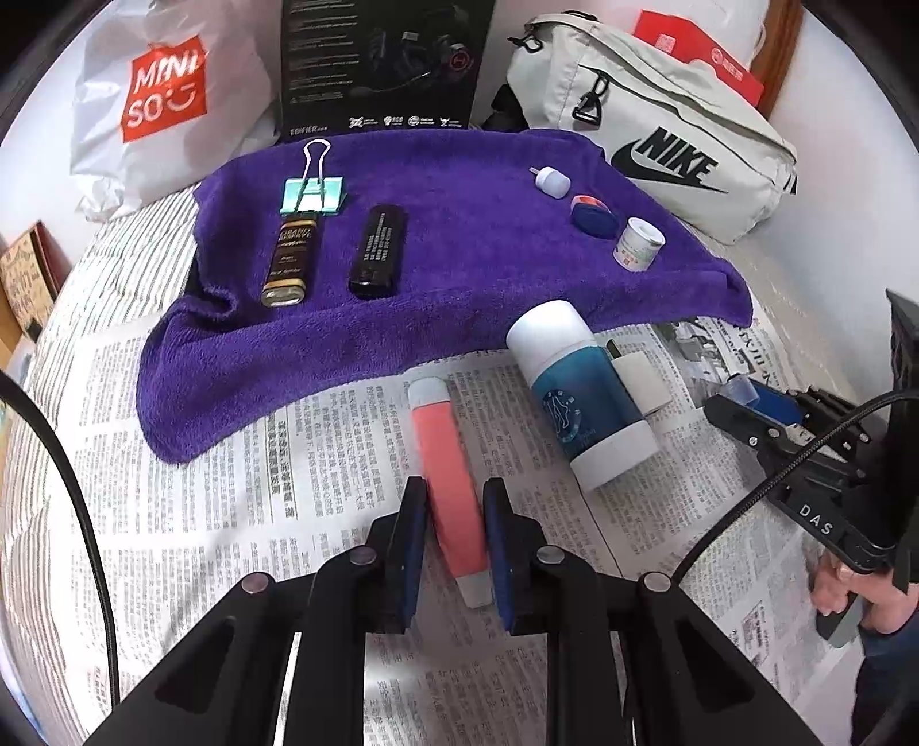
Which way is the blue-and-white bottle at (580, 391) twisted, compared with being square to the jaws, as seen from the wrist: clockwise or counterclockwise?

CCW

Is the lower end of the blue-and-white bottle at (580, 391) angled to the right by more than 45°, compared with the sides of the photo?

No

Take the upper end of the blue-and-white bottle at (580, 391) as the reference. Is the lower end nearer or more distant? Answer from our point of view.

Nearer

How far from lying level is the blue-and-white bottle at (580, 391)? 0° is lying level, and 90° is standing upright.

4°

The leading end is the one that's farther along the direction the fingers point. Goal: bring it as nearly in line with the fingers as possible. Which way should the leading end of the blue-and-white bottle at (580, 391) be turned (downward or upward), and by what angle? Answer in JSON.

{"turn": "down", "degrees": 48}

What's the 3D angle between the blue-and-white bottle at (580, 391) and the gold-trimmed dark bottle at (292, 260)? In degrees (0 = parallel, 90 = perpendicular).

12°

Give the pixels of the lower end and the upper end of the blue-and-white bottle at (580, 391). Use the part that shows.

(624, 476) and (531, 308)

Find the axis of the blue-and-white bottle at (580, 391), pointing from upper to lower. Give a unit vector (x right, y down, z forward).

[0.35, 0.81, -0.47]

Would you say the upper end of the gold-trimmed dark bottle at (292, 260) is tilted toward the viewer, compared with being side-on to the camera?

No

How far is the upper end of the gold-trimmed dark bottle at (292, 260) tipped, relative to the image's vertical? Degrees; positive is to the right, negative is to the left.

15

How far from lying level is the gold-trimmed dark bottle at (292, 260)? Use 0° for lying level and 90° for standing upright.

5°

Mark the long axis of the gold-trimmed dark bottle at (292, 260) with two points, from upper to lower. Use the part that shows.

(307, 209) and (280, 310)

